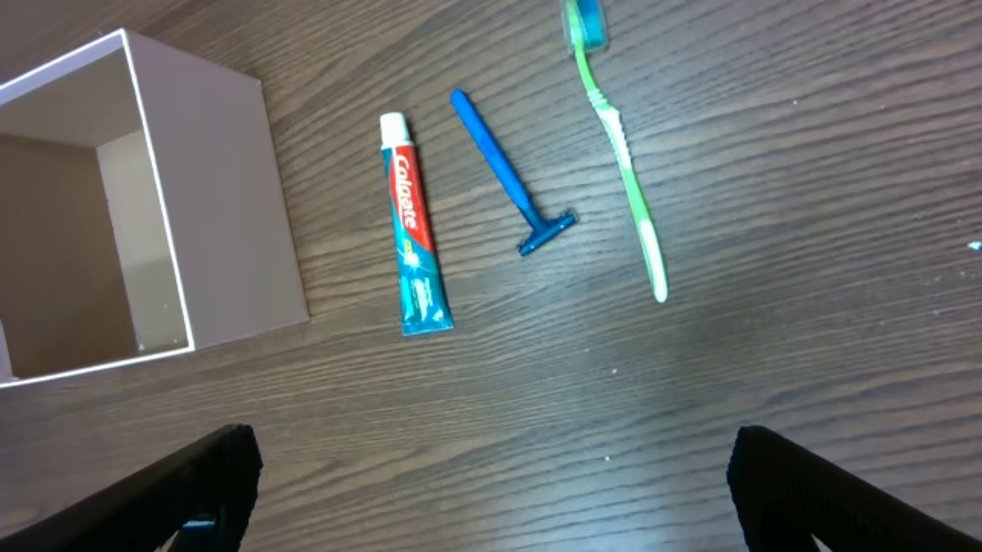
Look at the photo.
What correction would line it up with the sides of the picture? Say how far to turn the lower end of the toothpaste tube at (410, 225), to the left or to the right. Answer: Turn it left by 10 degrees.
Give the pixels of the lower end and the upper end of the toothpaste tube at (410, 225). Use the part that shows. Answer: (428, 332) and (391, 113)
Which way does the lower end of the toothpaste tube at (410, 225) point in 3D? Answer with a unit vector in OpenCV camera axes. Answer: [0.16, 0.98, 0.08]
